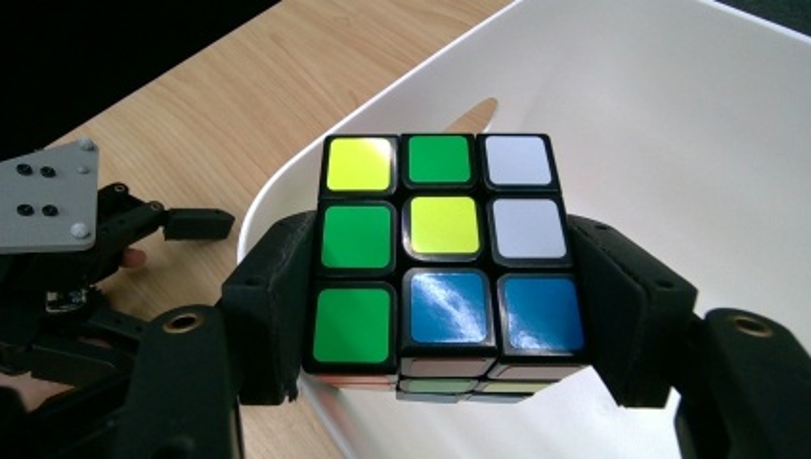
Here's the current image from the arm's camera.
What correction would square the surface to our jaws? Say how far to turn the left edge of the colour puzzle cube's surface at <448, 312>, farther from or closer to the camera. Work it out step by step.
Normal (right, down, forward): [-0.02, -0.45, -0.89]
Line between the fingertips: [1.00, 0.01, 0.01]
Result: turn it closer to the camera by 1°
